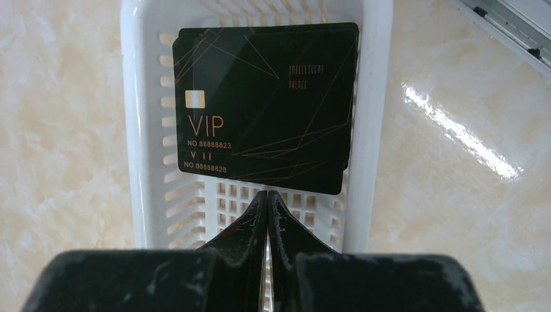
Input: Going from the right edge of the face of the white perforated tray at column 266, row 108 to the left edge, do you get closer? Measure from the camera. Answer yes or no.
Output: no
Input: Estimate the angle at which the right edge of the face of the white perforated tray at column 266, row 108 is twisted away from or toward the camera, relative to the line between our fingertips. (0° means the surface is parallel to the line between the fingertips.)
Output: 17 degrees toward
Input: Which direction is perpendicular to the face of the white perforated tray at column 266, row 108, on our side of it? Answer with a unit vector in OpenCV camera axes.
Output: [-0.28, 0.21, -0.94]
